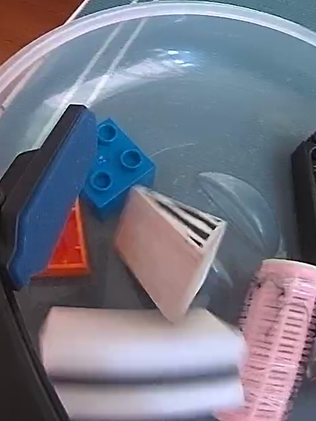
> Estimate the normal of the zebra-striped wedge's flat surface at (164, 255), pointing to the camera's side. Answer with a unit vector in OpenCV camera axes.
x=-0.82, y=-0.10, z=-0.56
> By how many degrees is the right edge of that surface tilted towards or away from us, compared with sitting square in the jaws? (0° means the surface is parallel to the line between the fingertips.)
48 deg towards
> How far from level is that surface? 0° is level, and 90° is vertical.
61 deg
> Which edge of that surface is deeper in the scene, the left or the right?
left
